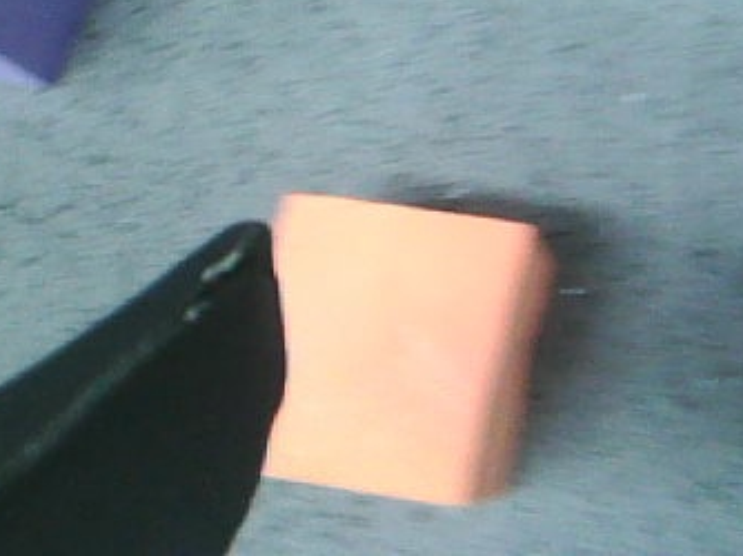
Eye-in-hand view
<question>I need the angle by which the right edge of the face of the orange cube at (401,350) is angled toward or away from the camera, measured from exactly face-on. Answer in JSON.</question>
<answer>{"direction": "toward", "degrees": 12}</answer>
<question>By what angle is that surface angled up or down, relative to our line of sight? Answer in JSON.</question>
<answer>{"direction": "up", "degrees": 5}</answer>
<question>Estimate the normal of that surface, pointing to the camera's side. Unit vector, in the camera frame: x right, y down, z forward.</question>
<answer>[-0.24, -0.15, -0.96]</answer>
